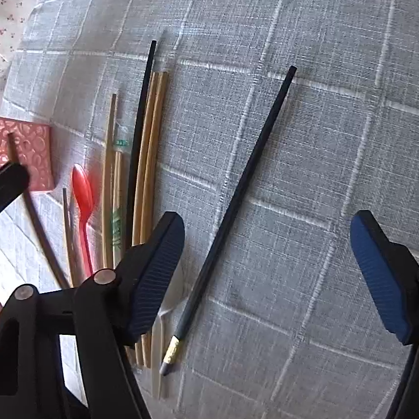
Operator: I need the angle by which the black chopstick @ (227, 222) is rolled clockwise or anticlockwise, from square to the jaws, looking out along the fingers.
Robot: 24° clockwise.
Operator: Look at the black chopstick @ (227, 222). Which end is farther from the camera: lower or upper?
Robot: The lower end.
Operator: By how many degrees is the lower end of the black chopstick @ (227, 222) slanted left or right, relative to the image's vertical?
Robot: 23° left.
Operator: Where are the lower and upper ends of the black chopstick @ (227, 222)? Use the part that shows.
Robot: (163, 375) and (294, 66)
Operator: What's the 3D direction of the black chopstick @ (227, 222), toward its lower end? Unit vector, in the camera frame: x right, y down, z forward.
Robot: [-0.36, 0.87, 0.33]
